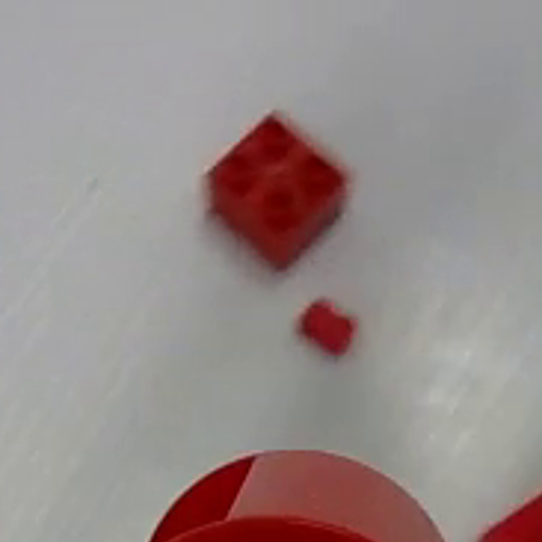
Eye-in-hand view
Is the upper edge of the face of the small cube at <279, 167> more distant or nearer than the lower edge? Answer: More distant.
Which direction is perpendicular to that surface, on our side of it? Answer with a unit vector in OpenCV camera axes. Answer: [0.00, -0.45, -0.89]
